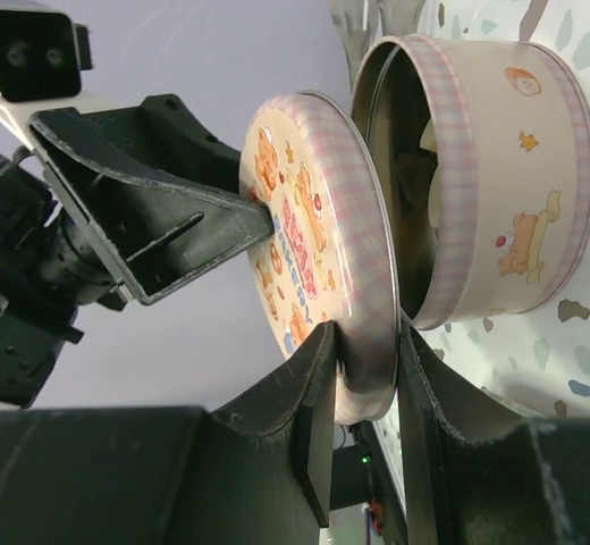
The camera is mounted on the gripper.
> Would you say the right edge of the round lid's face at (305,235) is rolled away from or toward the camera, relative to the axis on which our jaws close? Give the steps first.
Normal (right, down, forward): [-0.94, 0.21, -0.27]
Line between the fingertips: [0.99, 0.00, -0.17]
Result: Toward.
